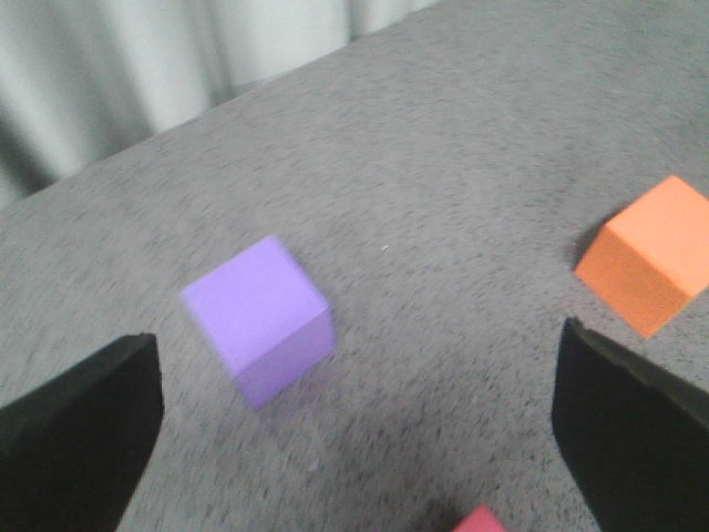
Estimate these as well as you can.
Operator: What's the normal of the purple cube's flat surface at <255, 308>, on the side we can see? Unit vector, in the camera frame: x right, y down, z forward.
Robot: (-0.06, -0.50, -0.86)
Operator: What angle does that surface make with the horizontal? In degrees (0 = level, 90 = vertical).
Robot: 1 degree
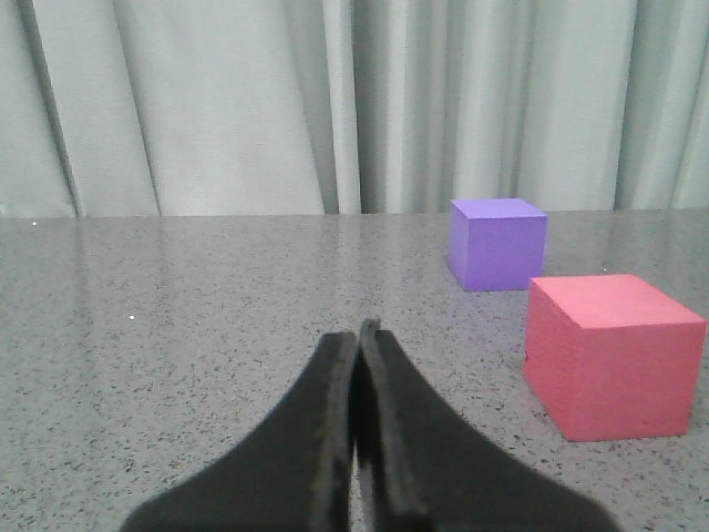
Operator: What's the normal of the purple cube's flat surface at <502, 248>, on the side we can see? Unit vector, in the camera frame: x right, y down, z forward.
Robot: (0.05, 0.33, -0.94)
